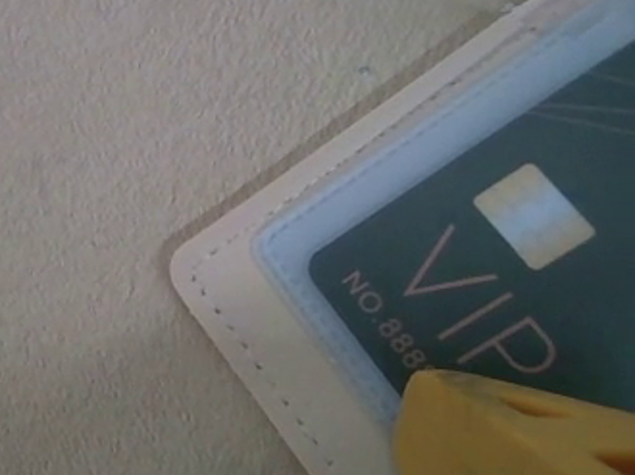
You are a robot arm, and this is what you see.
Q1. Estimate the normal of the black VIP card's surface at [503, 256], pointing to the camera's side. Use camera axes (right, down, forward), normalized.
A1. (0.02, -0.09, -1.00)

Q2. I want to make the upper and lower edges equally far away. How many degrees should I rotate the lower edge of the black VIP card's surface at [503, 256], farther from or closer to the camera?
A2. Turn it farther from the camera by 4 degrees.

